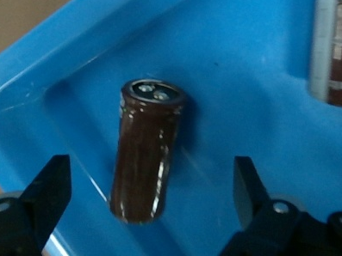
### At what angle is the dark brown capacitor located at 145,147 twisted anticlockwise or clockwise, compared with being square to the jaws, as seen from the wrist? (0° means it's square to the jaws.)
Clockwise by 10°.

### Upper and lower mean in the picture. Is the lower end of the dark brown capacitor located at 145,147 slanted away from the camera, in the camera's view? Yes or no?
Yes.

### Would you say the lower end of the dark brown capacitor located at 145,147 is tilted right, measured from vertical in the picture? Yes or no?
No.

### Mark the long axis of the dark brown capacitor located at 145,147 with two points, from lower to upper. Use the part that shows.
133,222 and 155,79

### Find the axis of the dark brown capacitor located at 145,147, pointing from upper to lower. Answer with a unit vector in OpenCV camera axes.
(-0.15, 0.90, 0.42)

